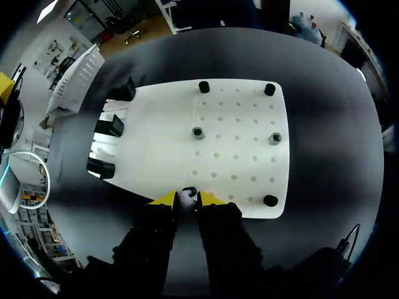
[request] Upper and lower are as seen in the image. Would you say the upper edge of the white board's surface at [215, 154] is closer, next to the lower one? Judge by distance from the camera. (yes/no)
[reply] no
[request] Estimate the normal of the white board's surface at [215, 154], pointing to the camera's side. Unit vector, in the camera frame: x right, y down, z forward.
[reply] [-0.22, -0.21, -0.95]
